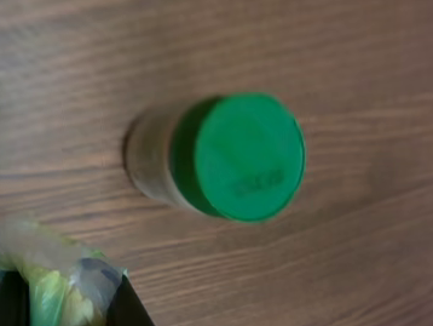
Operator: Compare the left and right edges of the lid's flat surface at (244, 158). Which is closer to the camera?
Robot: the left edge
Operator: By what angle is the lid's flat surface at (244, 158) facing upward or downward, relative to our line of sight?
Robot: 2 degrees downward
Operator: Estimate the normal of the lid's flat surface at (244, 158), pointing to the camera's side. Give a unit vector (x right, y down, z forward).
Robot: x=0.58, y=0.04, z=-0.81
